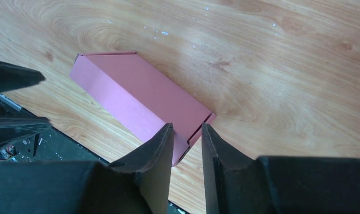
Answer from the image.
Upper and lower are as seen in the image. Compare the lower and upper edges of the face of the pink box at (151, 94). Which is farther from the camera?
upper

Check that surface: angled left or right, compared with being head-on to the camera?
right

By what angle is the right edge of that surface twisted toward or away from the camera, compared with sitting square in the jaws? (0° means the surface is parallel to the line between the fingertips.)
32° away

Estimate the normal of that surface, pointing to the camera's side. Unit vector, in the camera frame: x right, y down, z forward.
[0.50, -0.75, -0.43]

